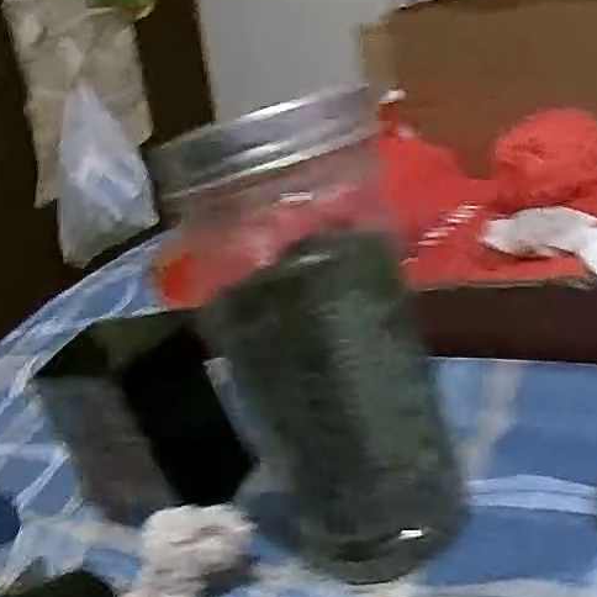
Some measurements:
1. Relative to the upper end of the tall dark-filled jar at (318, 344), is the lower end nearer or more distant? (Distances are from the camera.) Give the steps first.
Ends: lower (401, 574); upper (263, 107)
Axis, upper to lower (right, down, forward): x=0.29, y=0.91, z=0.28
Result: more distant
